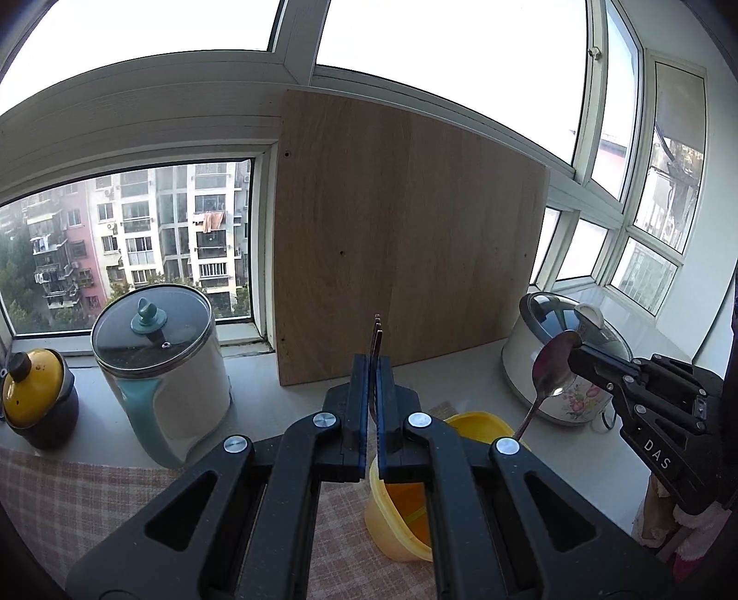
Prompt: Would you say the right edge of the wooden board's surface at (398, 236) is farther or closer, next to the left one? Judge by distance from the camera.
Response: Farther.

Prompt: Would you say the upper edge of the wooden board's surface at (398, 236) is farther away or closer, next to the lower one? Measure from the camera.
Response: Closer.

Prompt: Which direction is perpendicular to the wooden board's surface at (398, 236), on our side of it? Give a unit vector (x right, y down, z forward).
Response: x=0.42, y=0.39, z=-0.82

